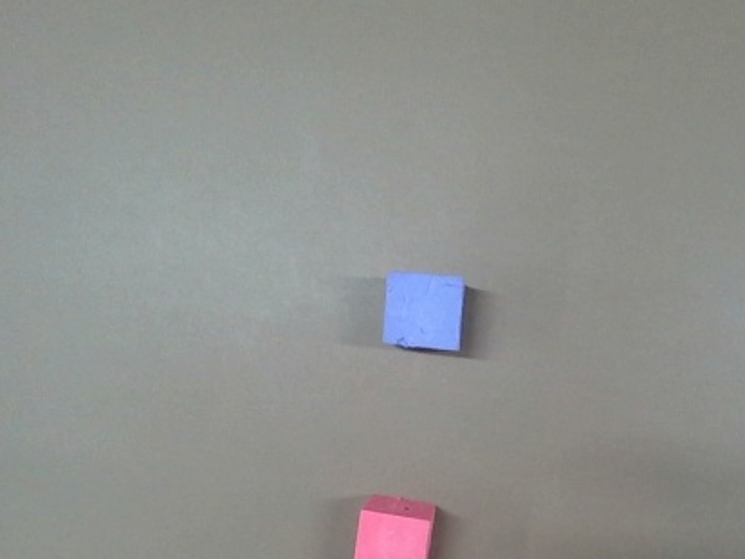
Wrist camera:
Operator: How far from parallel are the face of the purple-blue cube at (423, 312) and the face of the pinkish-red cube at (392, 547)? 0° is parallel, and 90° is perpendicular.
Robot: 3°
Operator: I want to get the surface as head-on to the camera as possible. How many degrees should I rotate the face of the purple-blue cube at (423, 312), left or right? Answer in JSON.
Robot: {"turn": "right", "degrees": 2}
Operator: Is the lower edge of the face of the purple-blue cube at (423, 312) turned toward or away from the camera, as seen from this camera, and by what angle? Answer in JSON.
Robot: {"direction": "toward", "degrees": 5}
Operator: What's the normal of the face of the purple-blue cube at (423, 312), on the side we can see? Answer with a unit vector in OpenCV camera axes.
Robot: (-0.11, -0.13, -0.99)
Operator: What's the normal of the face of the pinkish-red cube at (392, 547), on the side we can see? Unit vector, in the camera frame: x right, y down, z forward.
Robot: (-0.16, -0.11, -0.98)
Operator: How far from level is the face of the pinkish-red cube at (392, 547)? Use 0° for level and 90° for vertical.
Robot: 1°
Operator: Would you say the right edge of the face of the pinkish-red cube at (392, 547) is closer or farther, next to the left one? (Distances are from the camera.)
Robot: closer
